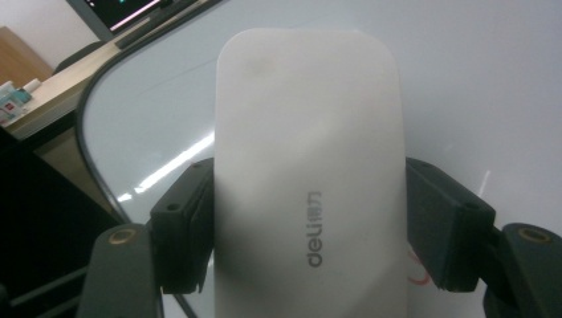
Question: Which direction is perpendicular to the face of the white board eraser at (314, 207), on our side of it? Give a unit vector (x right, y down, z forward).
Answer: x=0.06, y=-0.10, z=-0.99

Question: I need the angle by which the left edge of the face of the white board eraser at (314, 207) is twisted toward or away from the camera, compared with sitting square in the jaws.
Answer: toward by 3°

